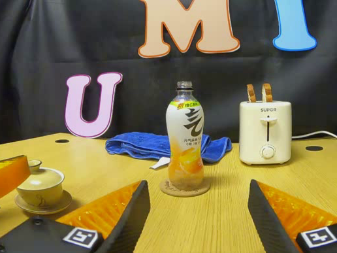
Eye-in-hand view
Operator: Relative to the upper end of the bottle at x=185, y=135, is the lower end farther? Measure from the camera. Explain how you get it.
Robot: Ends: lower x=187, y=190; upper x=183, y=81
Axis, upper to lower (right, down, forward): [0.04, 0.97, 0.26]
Result: yes
